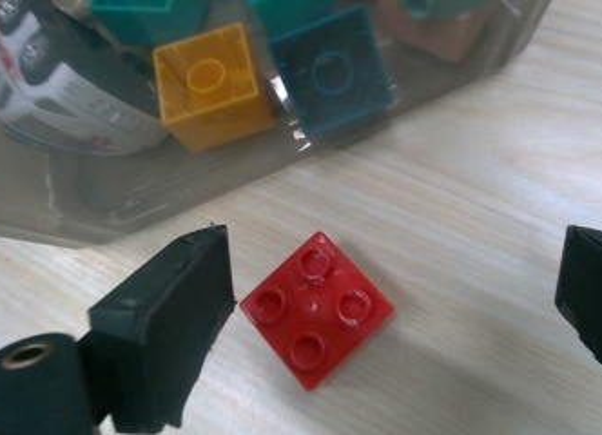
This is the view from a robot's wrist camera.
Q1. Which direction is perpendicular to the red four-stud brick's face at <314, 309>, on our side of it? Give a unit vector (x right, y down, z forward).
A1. [-0.23, -0.30, -0.93]

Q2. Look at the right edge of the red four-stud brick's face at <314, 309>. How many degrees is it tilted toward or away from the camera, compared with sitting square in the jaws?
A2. 5° toward

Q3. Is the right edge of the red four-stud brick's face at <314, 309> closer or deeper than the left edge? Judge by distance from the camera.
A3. closer

